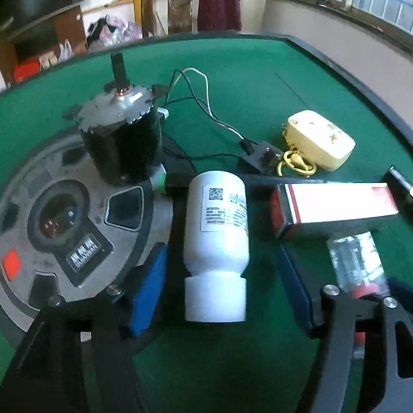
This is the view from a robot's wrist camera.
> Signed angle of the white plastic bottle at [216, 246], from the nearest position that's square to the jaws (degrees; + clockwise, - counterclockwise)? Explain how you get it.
Ends: upper [217, 170]; lower [216, 322]
Axis, lower to upper (right, down, forward): [0.03, -0.92, 0.38]
Fingers: [0.05, -0.32, 0.95]
Result: 0
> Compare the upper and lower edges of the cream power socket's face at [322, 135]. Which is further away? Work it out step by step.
Normal (right, down, forward): [-0.04, -0.51, -0.86]
Result: upper
